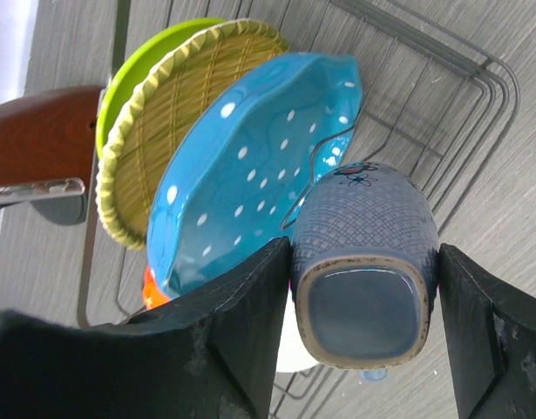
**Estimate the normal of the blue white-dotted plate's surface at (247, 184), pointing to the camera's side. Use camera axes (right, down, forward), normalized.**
(0.78, 0.54, -0.31)

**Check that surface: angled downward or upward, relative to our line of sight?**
Downward

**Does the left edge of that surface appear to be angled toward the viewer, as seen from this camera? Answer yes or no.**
Yes

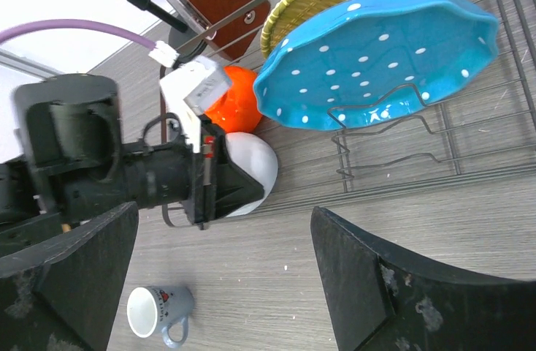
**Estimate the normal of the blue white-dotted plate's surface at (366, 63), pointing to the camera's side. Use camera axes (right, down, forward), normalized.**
(0.08, 0.96, -0.25)

